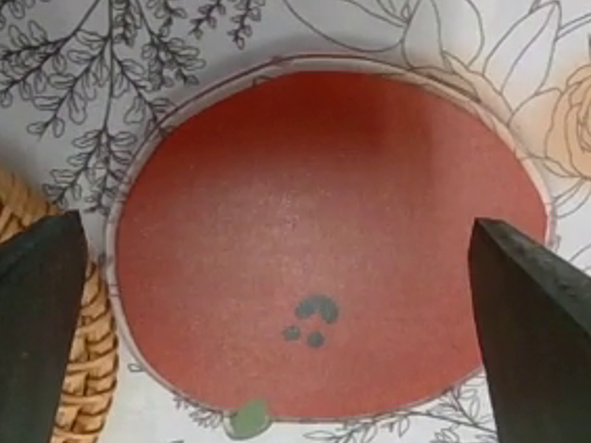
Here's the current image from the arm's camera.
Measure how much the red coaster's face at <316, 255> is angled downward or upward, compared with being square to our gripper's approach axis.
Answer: 29 degrees upward
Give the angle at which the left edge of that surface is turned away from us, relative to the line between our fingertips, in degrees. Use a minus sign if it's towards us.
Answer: -9
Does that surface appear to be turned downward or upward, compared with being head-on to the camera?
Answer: downward
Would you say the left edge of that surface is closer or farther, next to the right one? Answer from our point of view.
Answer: closer
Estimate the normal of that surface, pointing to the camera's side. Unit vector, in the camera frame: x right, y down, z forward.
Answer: [0.16, 0.44, -0.88]
